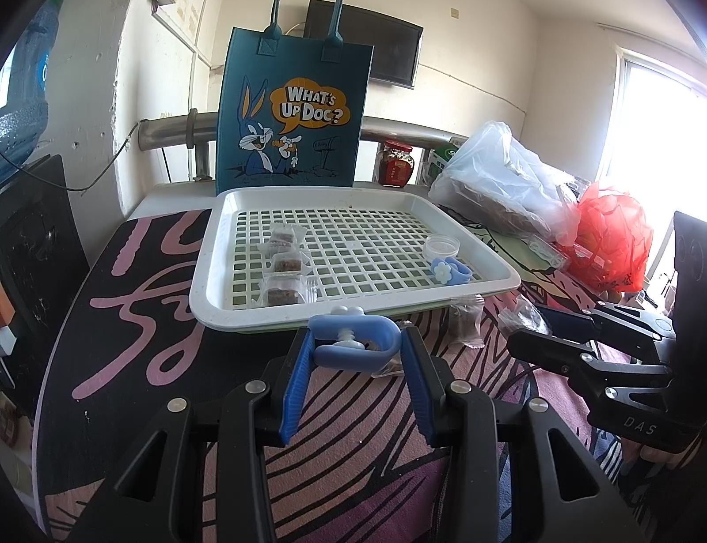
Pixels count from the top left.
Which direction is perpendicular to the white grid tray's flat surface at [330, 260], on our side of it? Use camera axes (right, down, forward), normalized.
x=0.15, y=-0.81, z=-0.57

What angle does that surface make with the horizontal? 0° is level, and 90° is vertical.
0°

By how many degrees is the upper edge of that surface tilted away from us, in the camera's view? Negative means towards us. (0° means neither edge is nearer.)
57

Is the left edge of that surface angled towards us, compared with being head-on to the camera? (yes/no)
Yes

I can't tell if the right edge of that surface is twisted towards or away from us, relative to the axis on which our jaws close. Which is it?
Away from us

